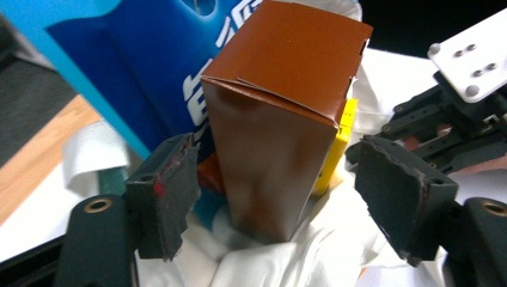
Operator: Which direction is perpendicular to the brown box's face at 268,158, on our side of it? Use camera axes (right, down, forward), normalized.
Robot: x=-0.42, y=0.73, z=-0.54
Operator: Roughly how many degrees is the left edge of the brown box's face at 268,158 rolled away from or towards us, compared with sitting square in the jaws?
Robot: Away by 25°.
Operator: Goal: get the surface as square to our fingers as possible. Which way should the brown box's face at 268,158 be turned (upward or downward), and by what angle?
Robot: Turn it up by 36°.
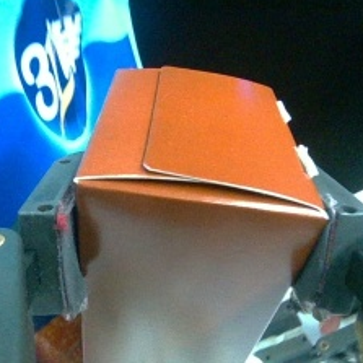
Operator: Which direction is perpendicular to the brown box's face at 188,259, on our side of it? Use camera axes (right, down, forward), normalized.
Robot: x=0.02, y=0.57, z=-0.82
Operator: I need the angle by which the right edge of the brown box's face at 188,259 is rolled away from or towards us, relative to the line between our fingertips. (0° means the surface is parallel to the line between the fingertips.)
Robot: Towards by 3°.
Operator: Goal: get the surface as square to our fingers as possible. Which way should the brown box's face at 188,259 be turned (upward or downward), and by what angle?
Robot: Turn it up by 15°.
